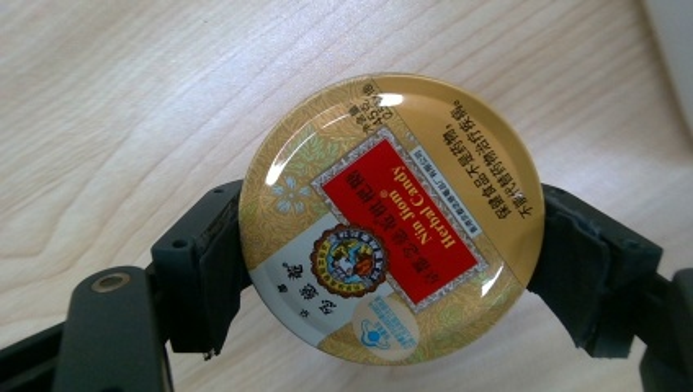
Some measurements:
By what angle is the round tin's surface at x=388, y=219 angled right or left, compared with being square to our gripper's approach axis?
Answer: 1 deg left
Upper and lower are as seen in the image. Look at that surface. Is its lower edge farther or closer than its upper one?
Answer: Farther
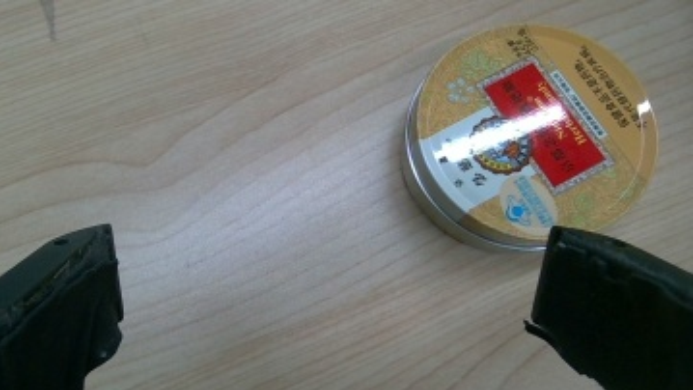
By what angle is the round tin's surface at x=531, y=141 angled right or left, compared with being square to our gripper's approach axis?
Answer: 4 deg left
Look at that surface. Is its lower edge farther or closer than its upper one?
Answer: Closer
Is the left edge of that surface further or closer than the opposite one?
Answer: Closer
